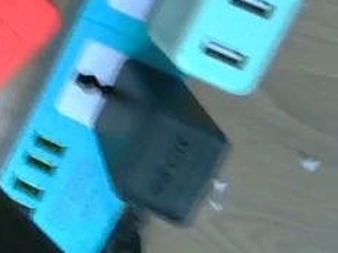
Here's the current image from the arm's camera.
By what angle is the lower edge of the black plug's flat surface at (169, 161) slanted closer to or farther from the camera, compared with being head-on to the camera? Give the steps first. Normal (right, down, forward): [0.18, 0.41, -0.89]
Result: farther from the camera by 28 deg
